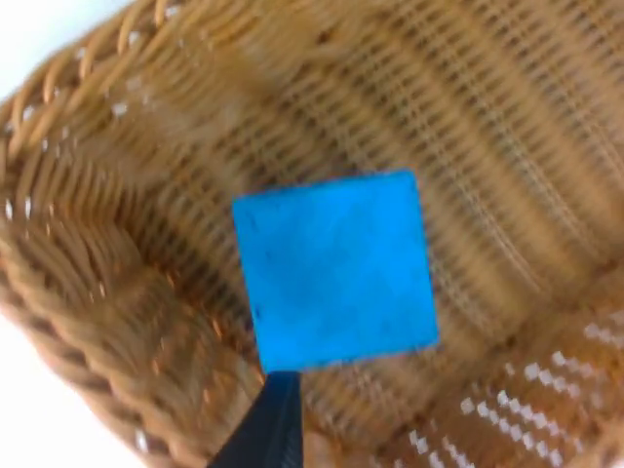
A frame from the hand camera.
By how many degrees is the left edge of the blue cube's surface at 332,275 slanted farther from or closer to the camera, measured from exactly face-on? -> 5 degrees closer
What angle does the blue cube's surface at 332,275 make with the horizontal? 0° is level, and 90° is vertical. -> 1 degree
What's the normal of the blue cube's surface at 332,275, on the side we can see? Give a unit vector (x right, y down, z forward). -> (0.06, 0.03, -1.00)
